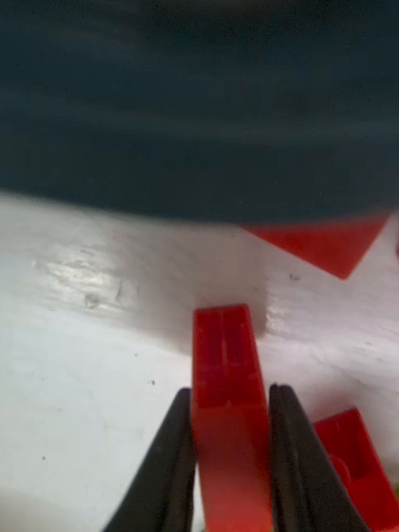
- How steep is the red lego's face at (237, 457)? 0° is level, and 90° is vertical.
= 9°
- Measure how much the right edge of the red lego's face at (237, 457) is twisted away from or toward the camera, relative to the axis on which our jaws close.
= Away from the camera by 3°
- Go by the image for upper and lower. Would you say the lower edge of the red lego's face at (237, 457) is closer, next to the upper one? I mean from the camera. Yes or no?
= No
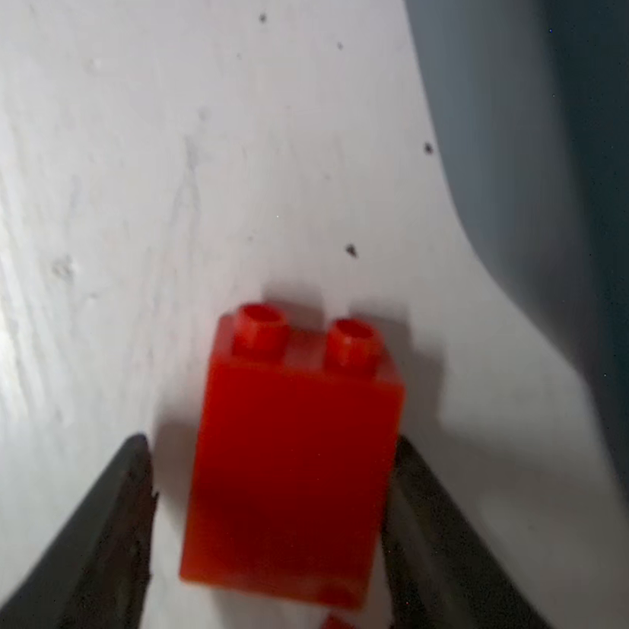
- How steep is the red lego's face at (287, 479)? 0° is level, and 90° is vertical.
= 1°
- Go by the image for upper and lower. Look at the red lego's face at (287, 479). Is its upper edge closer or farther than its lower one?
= Closer
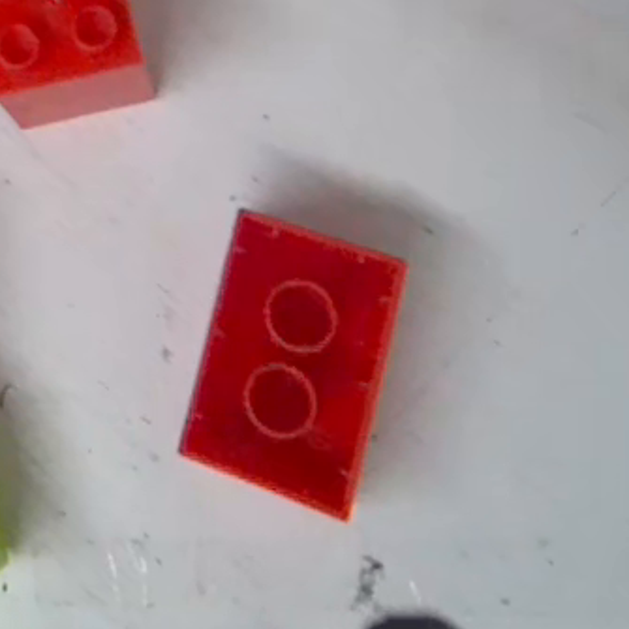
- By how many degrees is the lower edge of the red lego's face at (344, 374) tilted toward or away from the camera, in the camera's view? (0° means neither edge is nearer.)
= Away from the camera by 3°
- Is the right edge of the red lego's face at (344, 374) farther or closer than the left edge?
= Farther
